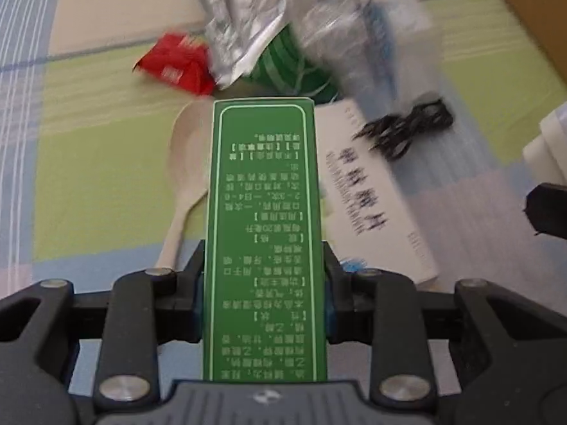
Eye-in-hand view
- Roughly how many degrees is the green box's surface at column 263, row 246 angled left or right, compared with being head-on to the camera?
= 2° left
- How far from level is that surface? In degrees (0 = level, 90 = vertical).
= 6°
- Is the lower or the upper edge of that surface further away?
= upper
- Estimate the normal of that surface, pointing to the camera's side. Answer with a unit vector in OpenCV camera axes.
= x=0.00, y=-0.35, z=-0.94
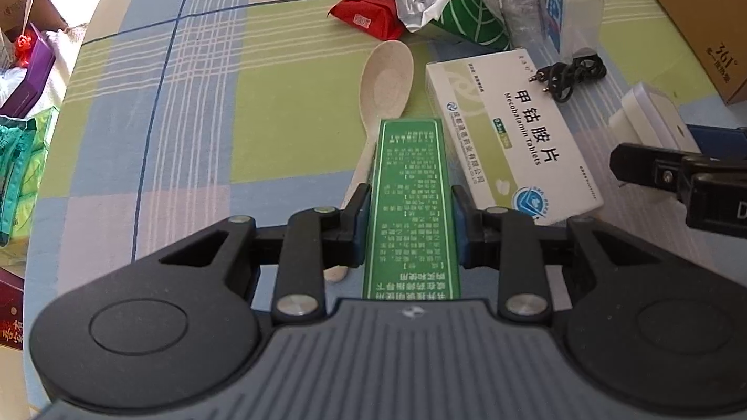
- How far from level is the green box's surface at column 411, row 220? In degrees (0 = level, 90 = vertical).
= 20°
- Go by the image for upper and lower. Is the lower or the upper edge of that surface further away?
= upper
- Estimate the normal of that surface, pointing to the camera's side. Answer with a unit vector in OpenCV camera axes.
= x=-0.11, y=-0.62, z=-0.77
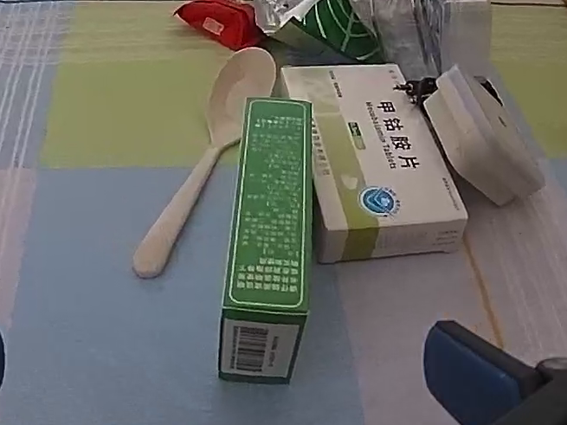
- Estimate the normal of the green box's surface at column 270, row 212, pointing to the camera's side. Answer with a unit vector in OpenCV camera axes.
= x=0.10, y=-0.64, z=-0.76
